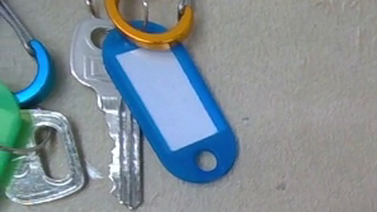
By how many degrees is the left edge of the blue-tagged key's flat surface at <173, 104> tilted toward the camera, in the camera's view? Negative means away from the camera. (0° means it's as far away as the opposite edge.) -4
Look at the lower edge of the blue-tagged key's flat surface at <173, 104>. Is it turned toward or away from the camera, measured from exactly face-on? toward the camera
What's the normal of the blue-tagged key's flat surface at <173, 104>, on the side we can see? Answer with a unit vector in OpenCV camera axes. x=-0.05, y=-0.35, z=-0.94
